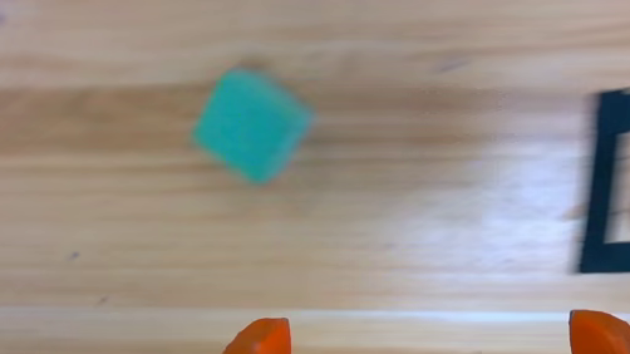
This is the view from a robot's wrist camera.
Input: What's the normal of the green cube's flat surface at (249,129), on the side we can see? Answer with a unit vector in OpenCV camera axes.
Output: (-0.25, 0.16, -0.96)
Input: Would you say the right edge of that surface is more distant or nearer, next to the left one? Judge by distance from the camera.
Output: Nearer
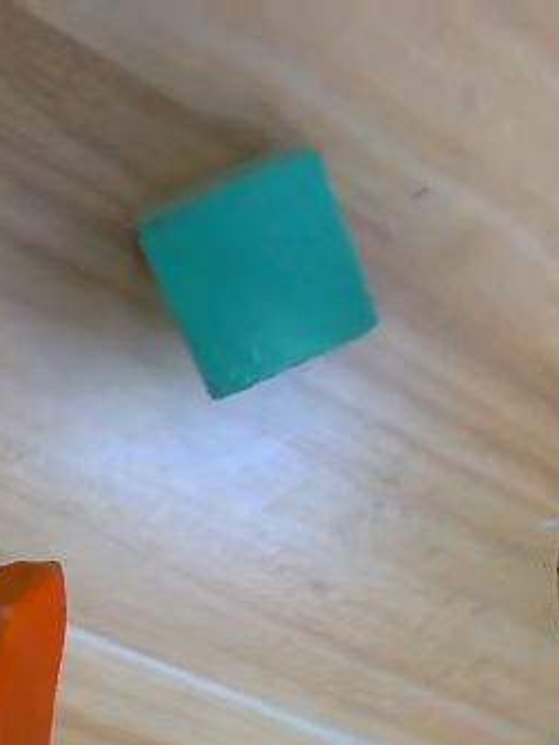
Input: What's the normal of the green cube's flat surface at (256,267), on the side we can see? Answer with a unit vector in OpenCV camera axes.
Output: (0.15, 0.24, -0.96)
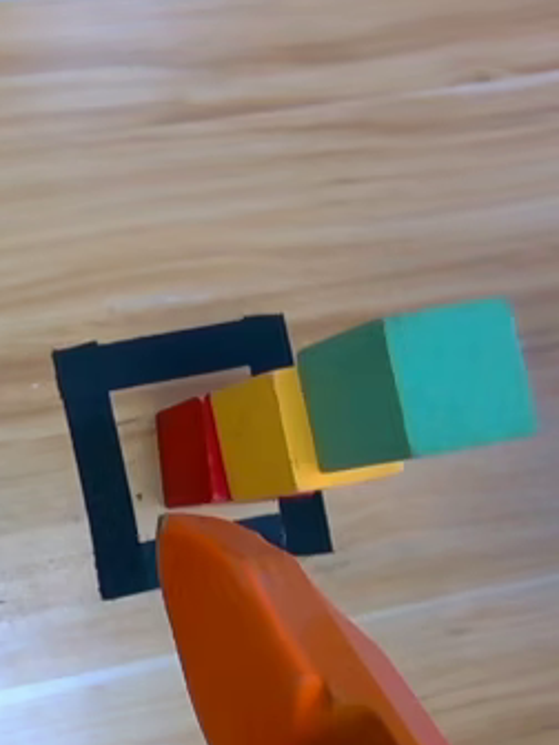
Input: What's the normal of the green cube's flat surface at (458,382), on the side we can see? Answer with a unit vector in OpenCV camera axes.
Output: (0.51, -0.18, -0.84)
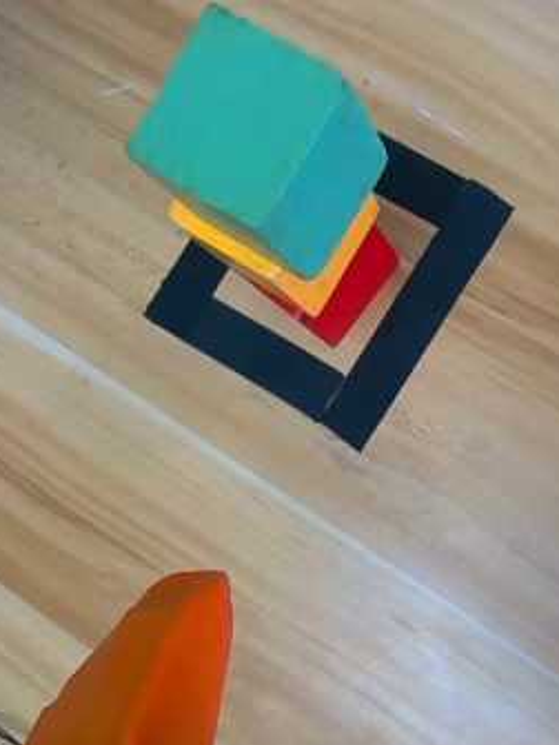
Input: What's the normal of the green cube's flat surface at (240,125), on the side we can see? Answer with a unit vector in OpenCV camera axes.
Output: (-0.35, -0.18, -0.92)
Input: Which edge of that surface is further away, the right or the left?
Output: The left edge
